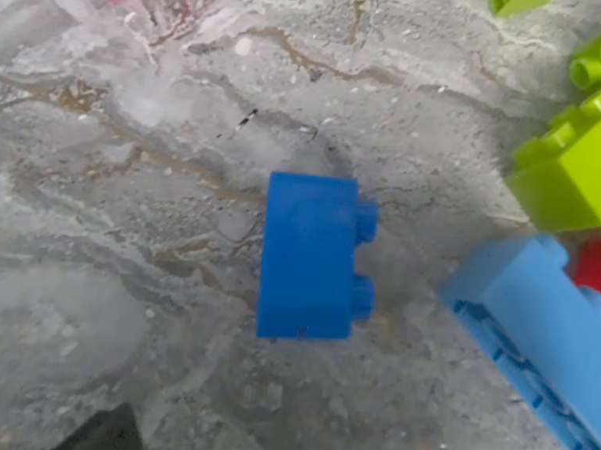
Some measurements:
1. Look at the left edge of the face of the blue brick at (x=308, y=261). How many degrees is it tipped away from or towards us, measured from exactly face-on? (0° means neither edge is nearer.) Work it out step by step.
Normal (right, down, forward): [0.02, -0.08, -1.00]
Result: 2° towards
